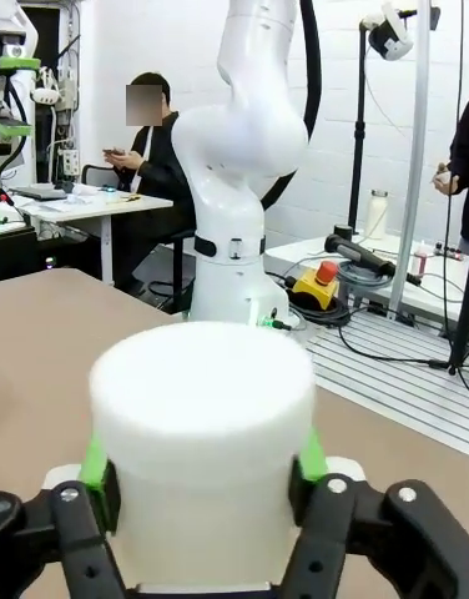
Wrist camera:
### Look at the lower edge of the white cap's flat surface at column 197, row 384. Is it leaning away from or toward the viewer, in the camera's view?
Toward.

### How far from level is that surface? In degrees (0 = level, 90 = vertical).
2°.

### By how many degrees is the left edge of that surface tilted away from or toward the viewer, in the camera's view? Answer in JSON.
{"direction": "away", "degrees": 3}

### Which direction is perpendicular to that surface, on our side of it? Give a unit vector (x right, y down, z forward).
x=0.00, y=-0.93, z=-0.36

